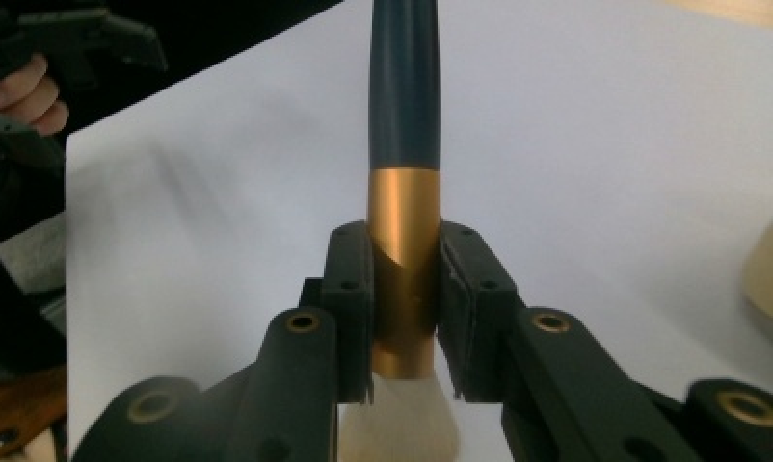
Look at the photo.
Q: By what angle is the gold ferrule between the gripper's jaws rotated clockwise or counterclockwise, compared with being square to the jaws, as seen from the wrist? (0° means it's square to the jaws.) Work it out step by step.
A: Ends: upper (405, 168); lower (405, 378)
Axis, lower to upper (right, down, forward): (0.00, -1.00, -0.01)
Fingers: (-0.06, -0.31, 0.95)
Result: 1° CCW
